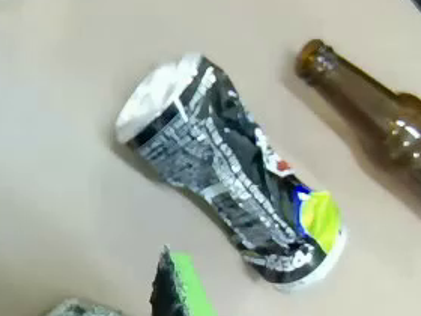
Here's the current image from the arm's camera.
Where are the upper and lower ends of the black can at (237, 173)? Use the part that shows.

(145, 75) and (324, 275)

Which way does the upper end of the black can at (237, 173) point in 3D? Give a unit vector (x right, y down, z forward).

[-0.63, -0.66, -0.42]

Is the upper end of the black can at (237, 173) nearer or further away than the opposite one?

Nearer.

